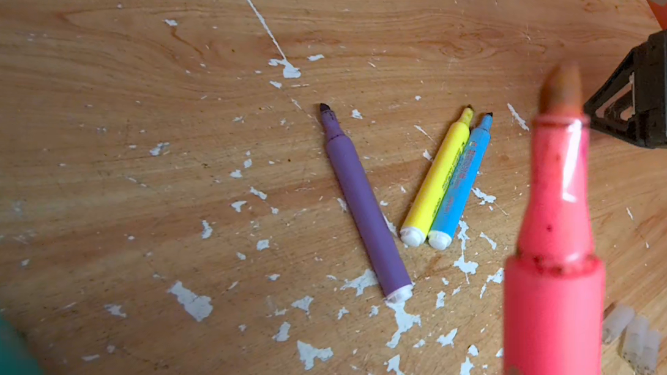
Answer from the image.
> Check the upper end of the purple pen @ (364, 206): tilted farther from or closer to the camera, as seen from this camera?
Farther from the camera
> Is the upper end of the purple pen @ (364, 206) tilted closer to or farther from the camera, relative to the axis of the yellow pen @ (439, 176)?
Closer to the camera
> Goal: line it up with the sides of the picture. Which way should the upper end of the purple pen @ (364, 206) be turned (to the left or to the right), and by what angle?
Turn it 22 degrees to the right
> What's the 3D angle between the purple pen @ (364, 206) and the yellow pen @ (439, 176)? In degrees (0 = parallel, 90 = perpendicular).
47 degrees
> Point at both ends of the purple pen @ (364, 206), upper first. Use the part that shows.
(322, 103) and (402, 301)
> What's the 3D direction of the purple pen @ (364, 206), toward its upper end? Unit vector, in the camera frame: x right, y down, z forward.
x=-0.32, y=-0.87, z=0.38
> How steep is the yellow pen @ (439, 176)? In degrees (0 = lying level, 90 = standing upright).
0 degrees
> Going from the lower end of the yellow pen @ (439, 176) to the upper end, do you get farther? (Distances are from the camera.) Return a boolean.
True
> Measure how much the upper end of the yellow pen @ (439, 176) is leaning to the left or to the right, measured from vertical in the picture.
25 degrees to the right
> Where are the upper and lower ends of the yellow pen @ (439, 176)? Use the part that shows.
(471, 106) and (407, 245)
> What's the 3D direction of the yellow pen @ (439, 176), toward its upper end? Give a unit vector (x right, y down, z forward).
x=0.47, y=-0.74, z=0.49
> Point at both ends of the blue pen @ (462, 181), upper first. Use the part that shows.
(490, 113) and (435, 248)
